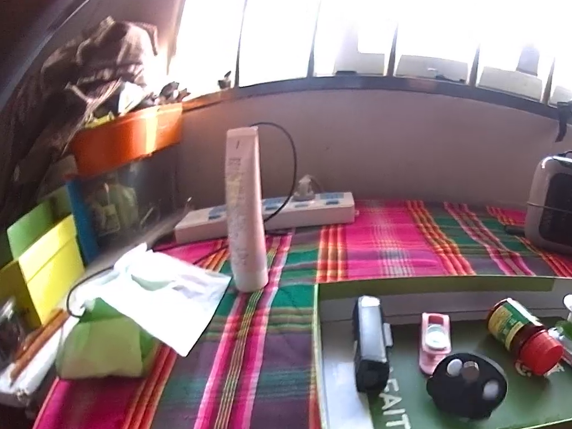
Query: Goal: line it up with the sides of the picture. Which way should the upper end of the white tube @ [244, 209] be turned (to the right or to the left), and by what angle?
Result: turn it 4 degrees right
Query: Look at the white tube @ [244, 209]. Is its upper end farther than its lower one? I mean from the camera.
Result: no
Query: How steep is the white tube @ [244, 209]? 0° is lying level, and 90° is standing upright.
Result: 87 degrees
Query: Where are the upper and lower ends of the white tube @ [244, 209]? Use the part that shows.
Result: [242, 127] and [253, 291]
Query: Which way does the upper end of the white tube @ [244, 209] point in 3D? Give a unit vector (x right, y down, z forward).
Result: (-0.07, -0.97, -0.25)
